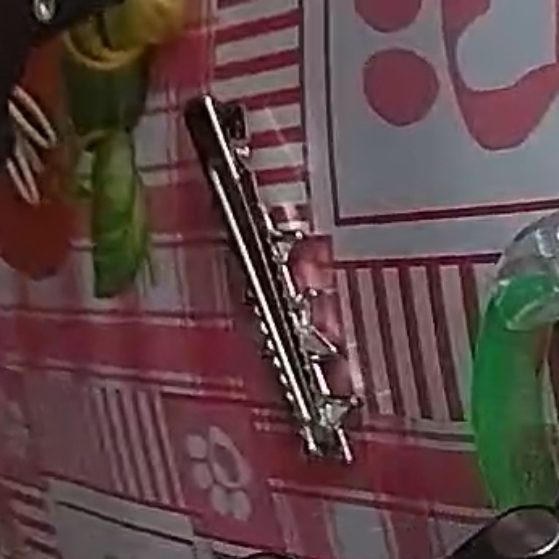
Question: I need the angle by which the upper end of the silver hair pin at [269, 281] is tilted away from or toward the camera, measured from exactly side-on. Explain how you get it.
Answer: Ends: upper [209, 93]; lower [348, 461]
Axis, lower to upper (right, down, forward): (-0.37, -0.92, 0.12)
Result: 8° away.

